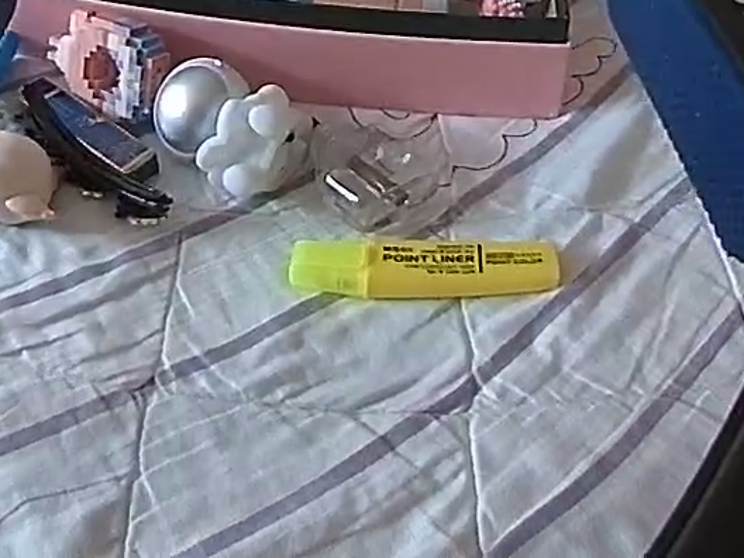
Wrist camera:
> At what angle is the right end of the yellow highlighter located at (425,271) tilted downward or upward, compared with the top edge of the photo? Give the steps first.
Ends: right (564,267); left (286,265)
Result: 0°.
